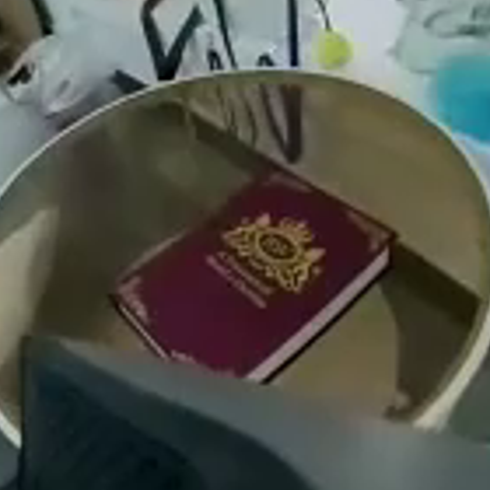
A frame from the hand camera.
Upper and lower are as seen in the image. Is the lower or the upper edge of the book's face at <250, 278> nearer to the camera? Lower.
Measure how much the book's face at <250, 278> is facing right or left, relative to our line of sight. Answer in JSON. {"direction": "left", "degrees": 8}
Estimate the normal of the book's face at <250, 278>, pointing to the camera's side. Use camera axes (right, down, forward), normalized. x=-0.13, y=-0.61, z=-0.78
